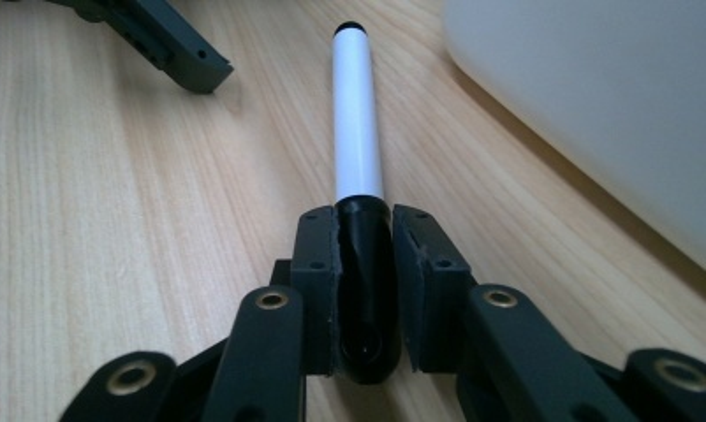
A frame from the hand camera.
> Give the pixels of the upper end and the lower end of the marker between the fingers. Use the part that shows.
(348, 22) and (374, 382)
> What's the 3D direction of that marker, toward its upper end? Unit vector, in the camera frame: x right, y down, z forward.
x=-0.05, y=-0.85, z=0.53
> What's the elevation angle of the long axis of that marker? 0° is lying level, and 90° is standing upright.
0 degrees.
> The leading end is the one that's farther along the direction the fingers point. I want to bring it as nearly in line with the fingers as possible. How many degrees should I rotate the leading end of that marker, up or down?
Turn it 40 degrees down.
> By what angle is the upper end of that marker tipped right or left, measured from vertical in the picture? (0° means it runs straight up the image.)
4 degrees left.
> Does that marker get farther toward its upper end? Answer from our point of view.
Yes.
